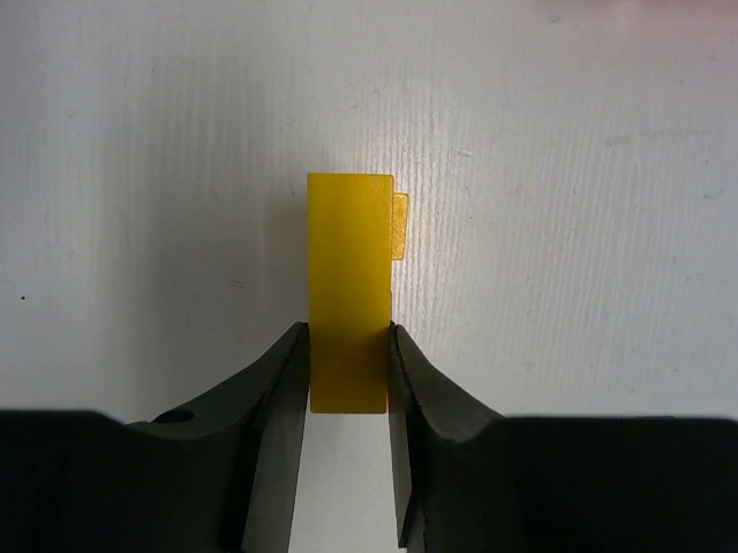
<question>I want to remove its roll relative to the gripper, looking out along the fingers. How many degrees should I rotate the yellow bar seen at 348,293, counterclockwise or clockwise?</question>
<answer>turn it CCW by 1 degree</answer>
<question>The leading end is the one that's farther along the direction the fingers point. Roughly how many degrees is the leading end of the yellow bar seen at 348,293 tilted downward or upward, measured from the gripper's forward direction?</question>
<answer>up by 49 degrees</answer>
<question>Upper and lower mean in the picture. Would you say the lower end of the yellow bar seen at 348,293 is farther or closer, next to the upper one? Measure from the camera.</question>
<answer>farther</answer>
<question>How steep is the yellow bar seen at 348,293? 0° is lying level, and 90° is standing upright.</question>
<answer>1 degree</answer>
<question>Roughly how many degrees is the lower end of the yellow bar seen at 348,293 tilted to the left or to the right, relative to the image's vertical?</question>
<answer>0 degrees</answer>
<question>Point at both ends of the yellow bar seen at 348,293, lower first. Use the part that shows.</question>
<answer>347,413 and 349,174</answer>
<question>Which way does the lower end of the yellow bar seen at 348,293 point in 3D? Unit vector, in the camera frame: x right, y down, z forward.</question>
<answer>(-0.02, 0.99, 0.16)</answer>
